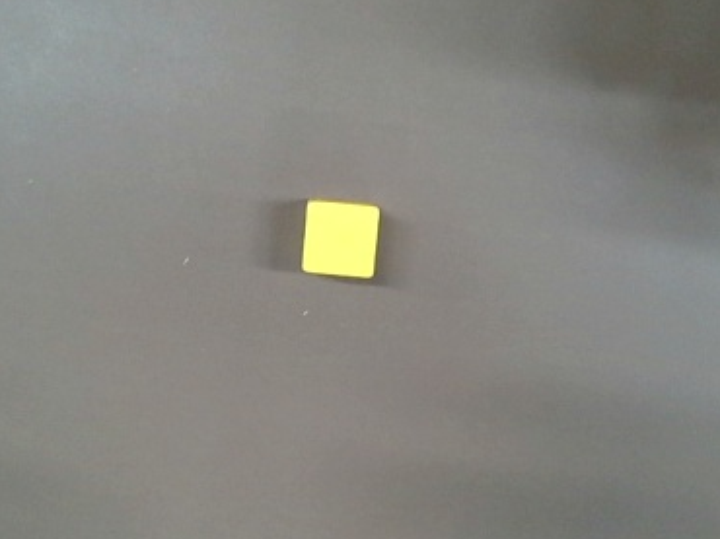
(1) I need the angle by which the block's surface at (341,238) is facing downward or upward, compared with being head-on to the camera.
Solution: 4 deg down
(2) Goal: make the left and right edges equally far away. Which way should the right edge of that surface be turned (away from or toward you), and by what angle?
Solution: turn it 4 deg toward me
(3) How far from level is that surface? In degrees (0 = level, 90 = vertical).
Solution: 3 deg
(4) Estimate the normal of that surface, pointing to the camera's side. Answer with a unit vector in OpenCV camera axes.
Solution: x=0.10, y=0.10, z=-0.99
